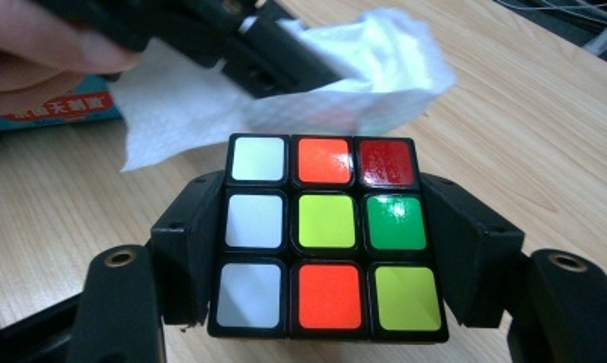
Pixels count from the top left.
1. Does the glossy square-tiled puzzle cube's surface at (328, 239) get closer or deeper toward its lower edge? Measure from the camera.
closer
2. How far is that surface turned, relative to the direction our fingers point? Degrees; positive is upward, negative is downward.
45
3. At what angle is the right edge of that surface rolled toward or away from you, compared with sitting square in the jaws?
0 degrees
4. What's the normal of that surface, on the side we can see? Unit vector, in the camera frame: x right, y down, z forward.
(0.05, -0.46, -0.89)
